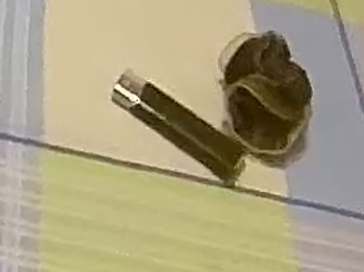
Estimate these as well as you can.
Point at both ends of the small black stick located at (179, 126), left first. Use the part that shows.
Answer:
(115, 80) and (241, 172)
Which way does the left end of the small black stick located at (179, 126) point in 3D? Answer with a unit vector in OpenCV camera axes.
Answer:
x=-0.83, y=-0.55, z=0.08
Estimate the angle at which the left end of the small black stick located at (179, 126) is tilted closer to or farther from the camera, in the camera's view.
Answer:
Farther by 5°
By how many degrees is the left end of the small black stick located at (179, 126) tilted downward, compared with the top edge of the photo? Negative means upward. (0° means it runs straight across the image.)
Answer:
-36
